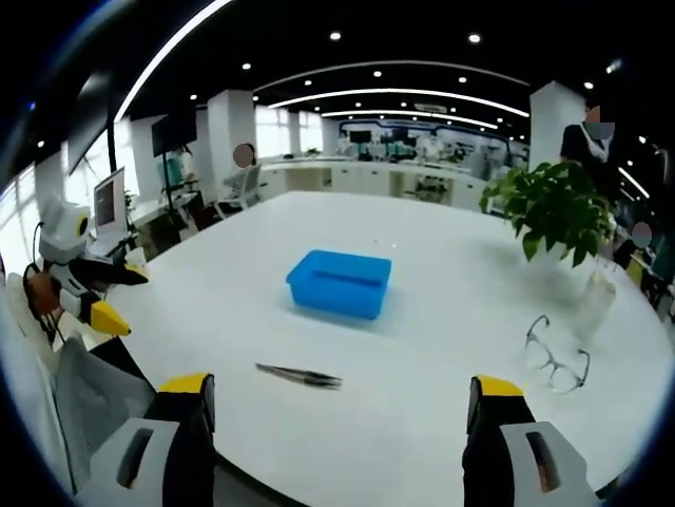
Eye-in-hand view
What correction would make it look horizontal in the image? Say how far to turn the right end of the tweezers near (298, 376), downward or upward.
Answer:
turn it upward by 12 degrees
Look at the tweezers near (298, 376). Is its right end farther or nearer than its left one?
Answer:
nearer
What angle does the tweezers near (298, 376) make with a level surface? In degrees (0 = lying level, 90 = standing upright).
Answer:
0 degrees
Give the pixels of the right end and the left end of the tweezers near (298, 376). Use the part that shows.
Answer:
(341, 384) and (256, 365)
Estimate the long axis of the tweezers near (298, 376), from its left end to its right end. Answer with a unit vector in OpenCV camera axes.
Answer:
(0.98, 0.06, -0.20)
